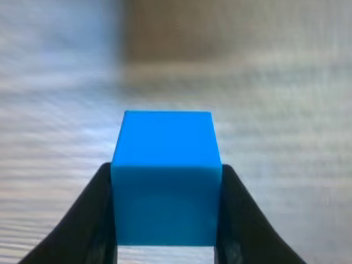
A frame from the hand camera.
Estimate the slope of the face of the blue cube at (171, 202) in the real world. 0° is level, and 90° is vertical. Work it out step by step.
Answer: Normal (right, down, forward): (0.03, 0.43, -0.90)
Up: (-0.02, 0.42, -0.91)
Result: 3°
